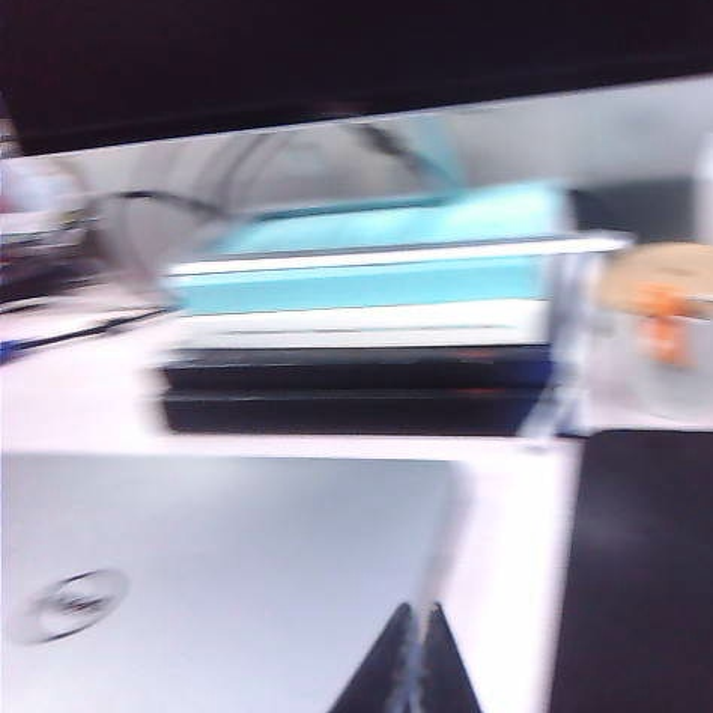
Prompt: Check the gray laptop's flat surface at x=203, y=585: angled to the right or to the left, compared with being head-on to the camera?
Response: Left

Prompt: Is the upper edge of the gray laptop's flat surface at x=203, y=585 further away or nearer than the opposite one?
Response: Further away

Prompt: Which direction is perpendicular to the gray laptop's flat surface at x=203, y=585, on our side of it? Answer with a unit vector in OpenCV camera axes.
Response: [-0.19, -0.88, -0.44]

